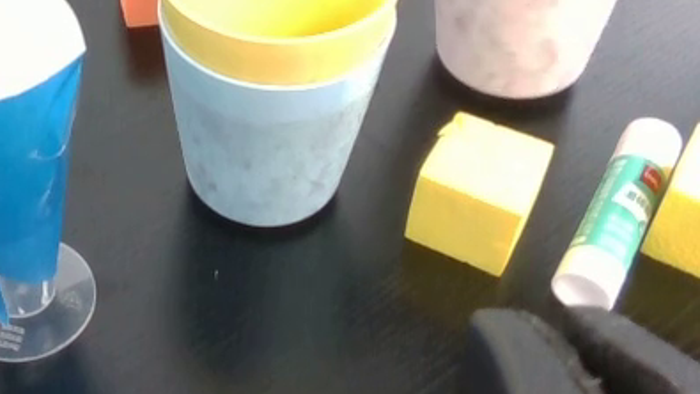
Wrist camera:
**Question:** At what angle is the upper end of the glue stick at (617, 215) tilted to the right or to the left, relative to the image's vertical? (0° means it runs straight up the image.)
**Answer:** to the right by 23 degrees

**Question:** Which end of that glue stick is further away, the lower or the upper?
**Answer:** the upper end

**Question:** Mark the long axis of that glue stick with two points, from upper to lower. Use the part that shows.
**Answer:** (658, 119) and (577, 310)

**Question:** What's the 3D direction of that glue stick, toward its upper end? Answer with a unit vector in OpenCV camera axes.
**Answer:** (0.42, -0.68, 0.59)

